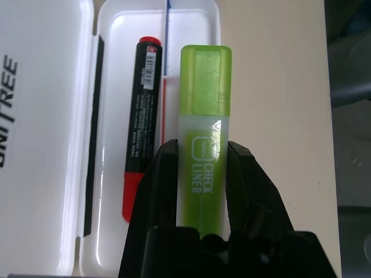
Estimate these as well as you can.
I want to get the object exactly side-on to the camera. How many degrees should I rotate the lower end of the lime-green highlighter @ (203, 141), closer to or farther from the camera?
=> Turn it 2° closer to the camera.
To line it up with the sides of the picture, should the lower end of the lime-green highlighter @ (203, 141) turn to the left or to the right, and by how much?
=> Turn it 2° to the right.
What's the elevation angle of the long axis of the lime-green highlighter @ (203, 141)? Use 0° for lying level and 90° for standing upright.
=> 9°.
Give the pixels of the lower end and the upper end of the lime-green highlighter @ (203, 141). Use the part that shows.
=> (199, 237) and (207, 45)
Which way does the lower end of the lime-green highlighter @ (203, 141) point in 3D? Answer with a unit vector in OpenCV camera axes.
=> x=-0.04, y=1.00, z=0.02
